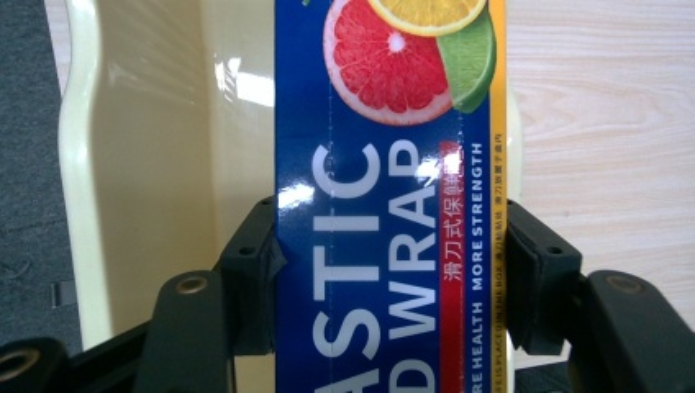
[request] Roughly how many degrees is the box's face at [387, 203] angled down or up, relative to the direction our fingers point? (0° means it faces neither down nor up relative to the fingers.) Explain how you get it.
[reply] Normal (right, down, forward): x=0.00, y=-0.02, z=-1.00
Fingers: x=0.00, y=-0.30, z=0.95
Result: up by 19 degrees
